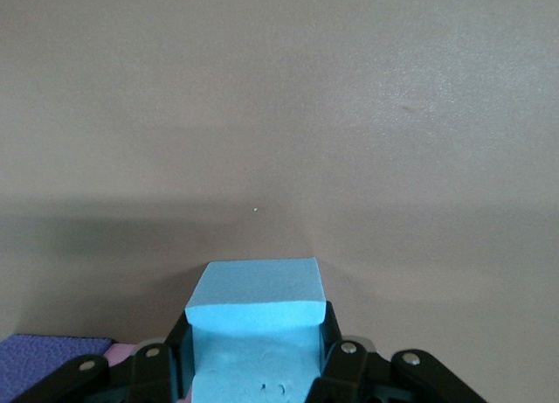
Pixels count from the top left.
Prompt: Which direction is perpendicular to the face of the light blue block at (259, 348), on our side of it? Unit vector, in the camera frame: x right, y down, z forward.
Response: [-0.01, 0.04, -1.00]

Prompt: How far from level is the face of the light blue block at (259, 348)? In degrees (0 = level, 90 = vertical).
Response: 6°

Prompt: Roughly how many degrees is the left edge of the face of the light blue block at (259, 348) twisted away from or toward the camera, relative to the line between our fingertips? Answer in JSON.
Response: {"direction": "none", "degrees": 0}

